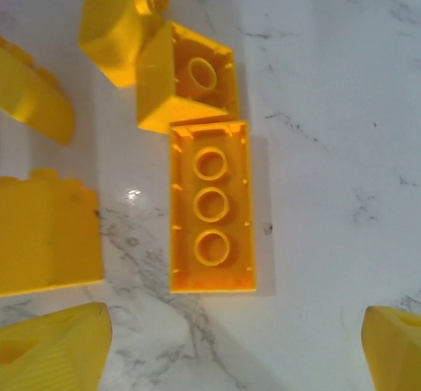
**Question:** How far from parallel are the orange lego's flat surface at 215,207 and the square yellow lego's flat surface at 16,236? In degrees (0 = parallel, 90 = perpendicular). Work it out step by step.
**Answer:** Normal (right, down, forward): x=-0.28, y=-0.21, z=-0.94
Other normal: x=-0.20, y=-0.20, z=-0.96
Result: 5°

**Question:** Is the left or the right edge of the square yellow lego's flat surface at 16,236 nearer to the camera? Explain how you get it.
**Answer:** Normal (right, down, forward): x=-0.20, y=-0.20, z=-0.96
Result: right

